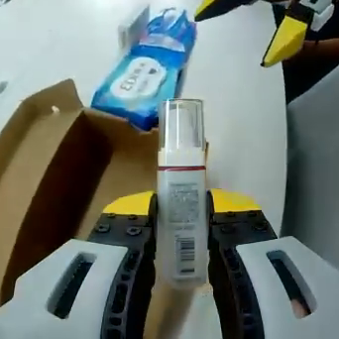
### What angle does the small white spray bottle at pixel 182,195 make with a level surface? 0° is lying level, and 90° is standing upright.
19°

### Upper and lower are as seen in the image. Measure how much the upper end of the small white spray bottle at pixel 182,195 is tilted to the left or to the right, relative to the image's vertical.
1° to the left

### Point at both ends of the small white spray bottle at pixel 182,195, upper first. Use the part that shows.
180,99 and 183,288

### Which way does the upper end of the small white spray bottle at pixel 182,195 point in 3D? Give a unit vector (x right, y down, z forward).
(0.00, -1.00, 0.04)

